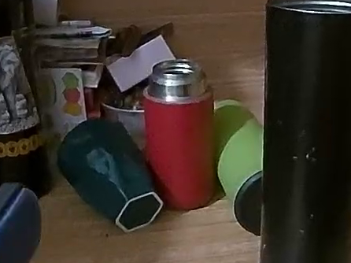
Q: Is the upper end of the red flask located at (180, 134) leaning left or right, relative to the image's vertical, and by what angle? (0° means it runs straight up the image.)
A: Left by 3°
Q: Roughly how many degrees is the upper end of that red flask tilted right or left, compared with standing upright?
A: Left by 1°
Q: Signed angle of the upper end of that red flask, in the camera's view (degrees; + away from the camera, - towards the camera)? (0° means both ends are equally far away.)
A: -23
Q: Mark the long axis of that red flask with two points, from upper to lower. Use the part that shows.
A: (176, 60) and (185, 208)
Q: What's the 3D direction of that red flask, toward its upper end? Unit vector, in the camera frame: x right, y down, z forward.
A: x=-0.05, y=-0.93, z=-0.37
